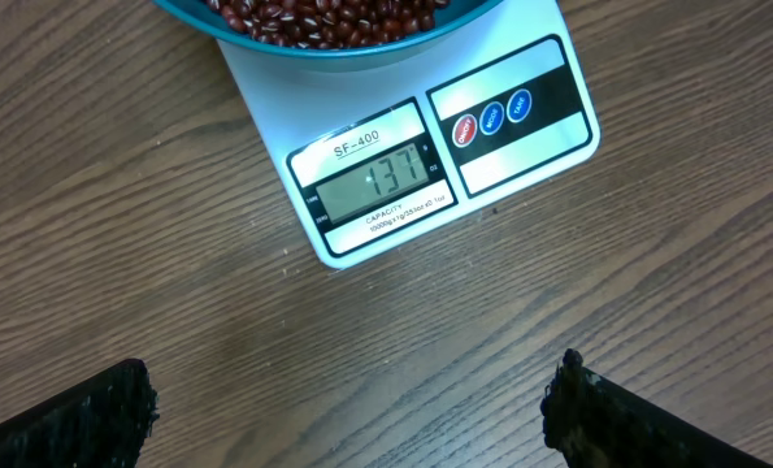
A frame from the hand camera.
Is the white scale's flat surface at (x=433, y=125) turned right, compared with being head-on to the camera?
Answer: yes
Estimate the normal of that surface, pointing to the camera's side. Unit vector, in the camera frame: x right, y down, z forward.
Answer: x=0.10, y=0.15, z=-0.98
